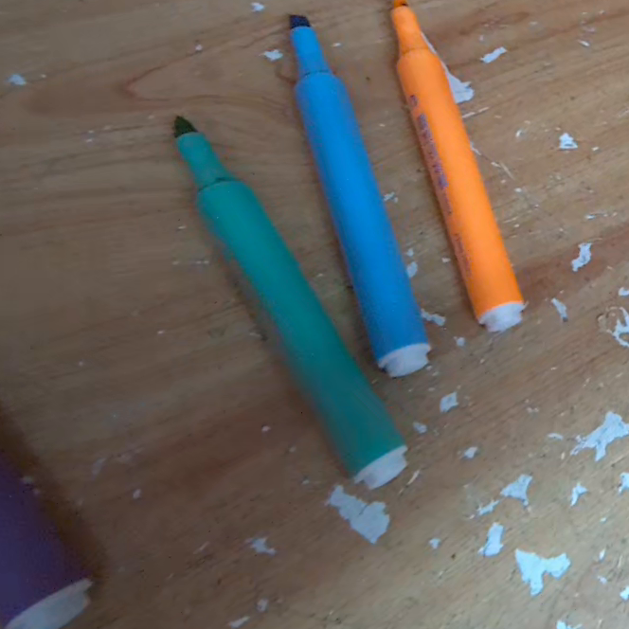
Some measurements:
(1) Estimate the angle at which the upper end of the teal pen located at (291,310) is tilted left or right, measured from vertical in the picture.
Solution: Left by 30°
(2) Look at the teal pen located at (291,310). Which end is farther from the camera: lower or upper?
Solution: Upper
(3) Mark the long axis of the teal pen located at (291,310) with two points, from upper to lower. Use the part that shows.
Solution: (178,117) and (391,479)
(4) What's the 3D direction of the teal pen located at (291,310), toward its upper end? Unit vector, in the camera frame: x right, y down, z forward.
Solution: (-0.45, -0.84, 0.29)
